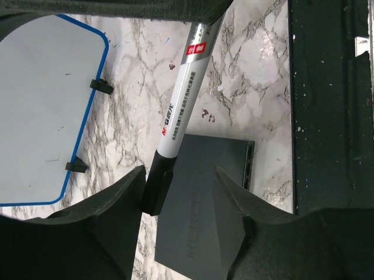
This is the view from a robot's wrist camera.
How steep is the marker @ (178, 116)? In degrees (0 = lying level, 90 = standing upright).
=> 14°
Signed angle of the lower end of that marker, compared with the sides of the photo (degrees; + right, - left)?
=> -16
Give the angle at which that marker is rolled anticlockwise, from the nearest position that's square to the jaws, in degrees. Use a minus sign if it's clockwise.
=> -17
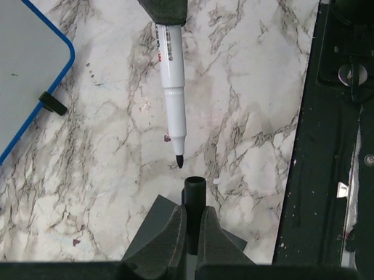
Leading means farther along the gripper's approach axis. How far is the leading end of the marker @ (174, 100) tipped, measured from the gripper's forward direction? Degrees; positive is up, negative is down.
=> 62
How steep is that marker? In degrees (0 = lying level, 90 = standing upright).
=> 36°
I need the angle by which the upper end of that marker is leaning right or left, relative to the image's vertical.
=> 5° left
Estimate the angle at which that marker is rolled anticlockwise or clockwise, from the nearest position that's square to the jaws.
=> 3° anticlockwise
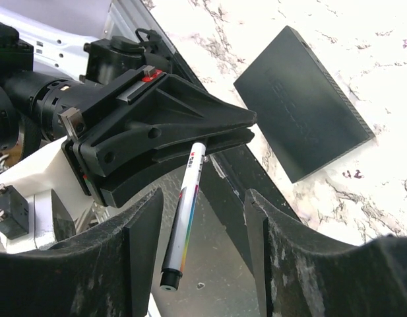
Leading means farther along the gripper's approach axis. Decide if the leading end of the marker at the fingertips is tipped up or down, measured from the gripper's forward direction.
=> down
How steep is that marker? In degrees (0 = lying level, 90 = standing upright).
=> 41°
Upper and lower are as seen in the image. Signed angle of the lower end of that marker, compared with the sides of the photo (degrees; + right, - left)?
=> -11
